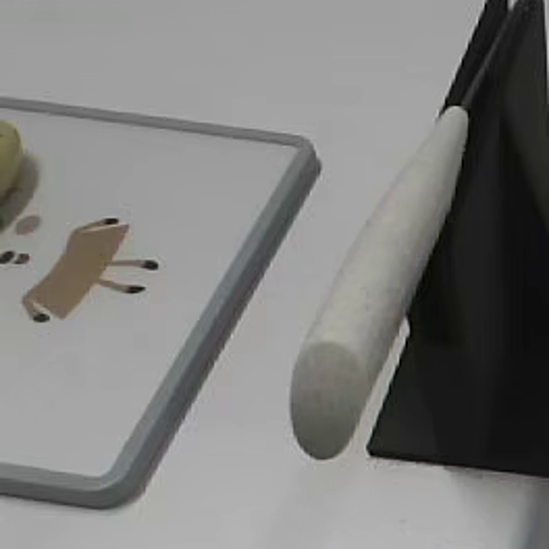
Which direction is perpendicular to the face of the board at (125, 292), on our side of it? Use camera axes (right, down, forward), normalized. (-0.23, -0.70, -0.68)
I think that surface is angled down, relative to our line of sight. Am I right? no
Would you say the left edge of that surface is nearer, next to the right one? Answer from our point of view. no
